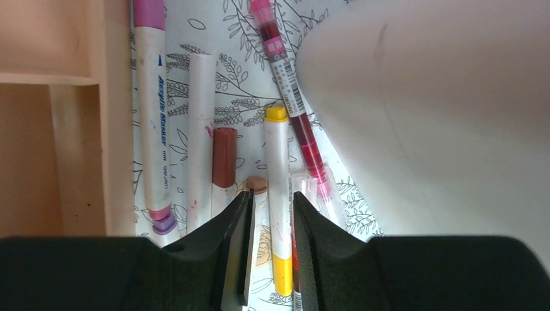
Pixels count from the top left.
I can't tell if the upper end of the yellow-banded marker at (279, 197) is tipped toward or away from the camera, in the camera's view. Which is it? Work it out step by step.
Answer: Ends: upper (275, 107); lower (283, 295)
Axis, lower to upper (right, down, forward): [-0.04, -0.94, -0.33]
Result: Toward
